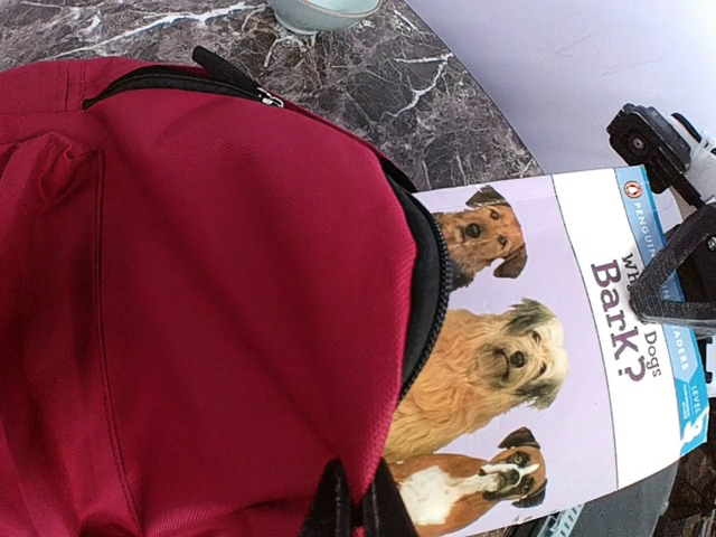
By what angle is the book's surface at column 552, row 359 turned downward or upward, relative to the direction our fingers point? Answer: 39 deg upward.
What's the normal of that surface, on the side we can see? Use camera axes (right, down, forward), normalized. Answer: (-0.10, -0.26, -0.96)
